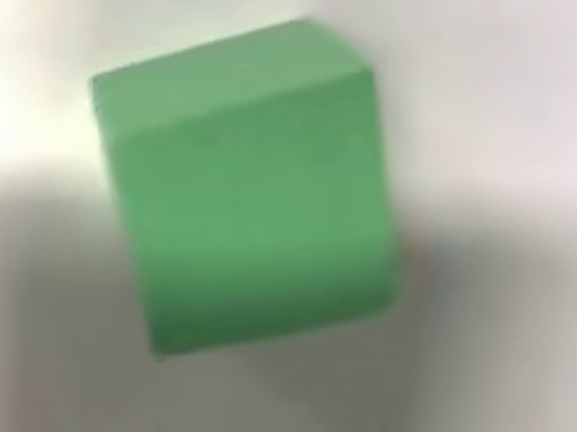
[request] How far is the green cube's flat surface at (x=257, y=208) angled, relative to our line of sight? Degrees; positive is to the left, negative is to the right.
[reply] -13
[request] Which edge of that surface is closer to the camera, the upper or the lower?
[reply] The upper edge.
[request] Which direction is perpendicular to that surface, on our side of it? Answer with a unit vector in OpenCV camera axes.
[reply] x=0.24, y=0.34, z=-0.91
